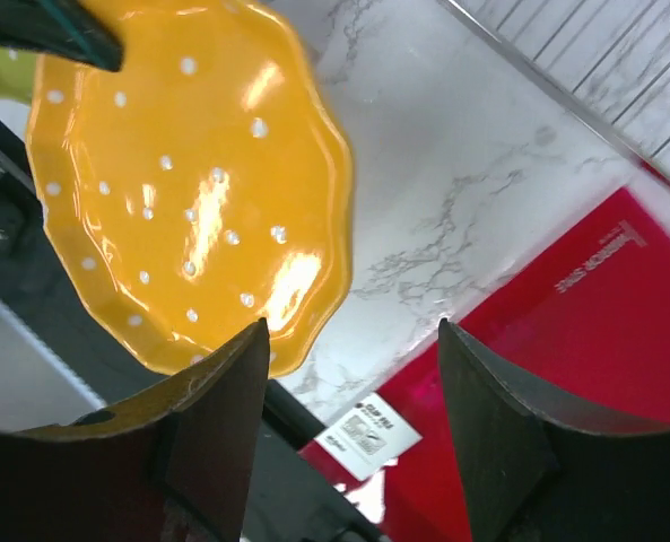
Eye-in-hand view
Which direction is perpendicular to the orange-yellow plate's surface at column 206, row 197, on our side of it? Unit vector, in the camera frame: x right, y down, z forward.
[-0.46, 0.28, -0.84]
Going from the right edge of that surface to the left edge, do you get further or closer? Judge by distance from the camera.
Further
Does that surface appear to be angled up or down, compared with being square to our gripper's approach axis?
Up
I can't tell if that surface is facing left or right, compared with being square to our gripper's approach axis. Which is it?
Left
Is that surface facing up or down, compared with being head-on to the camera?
Down
